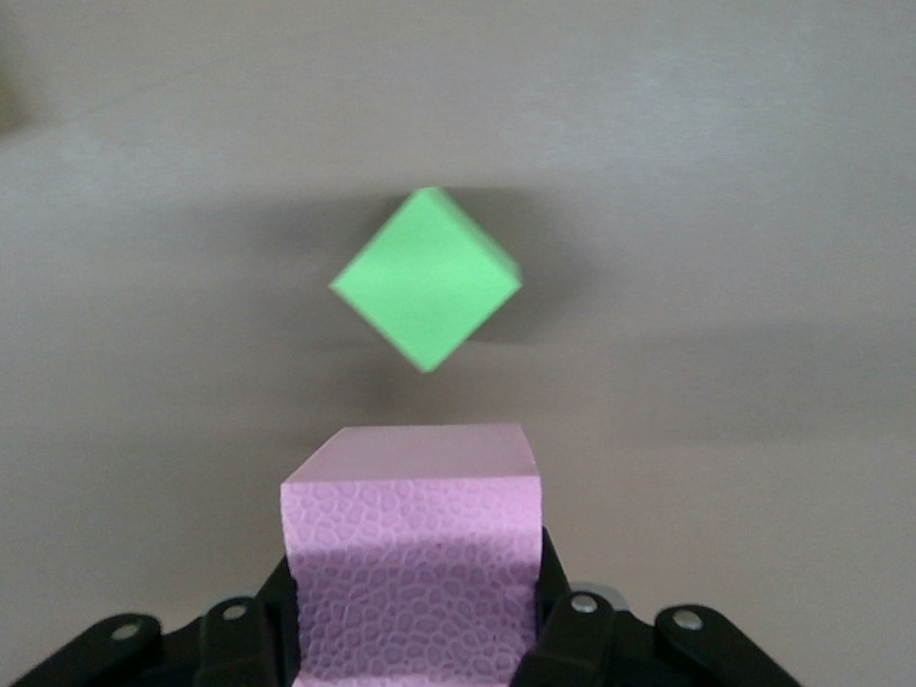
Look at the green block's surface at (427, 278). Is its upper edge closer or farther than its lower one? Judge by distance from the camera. Closer
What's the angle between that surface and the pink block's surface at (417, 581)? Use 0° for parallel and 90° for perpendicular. 18°
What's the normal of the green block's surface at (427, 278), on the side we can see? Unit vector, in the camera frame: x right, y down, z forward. [-0.12, 0.28, -0.95]
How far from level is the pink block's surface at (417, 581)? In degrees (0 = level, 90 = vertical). 18°
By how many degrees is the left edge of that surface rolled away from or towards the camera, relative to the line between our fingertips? 0°
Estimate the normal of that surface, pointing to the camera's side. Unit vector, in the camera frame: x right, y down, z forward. [0.00, 0.00, -1.00]
